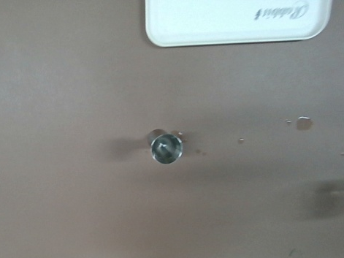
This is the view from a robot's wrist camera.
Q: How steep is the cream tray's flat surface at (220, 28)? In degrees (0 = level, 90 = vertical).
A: 1°.
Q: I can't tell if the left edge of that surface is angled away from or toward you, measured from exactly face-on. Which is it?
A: Toward.
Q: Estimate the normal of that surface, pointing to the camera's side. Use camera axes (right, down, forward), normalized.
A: (0.18, 0.08, -0.98)
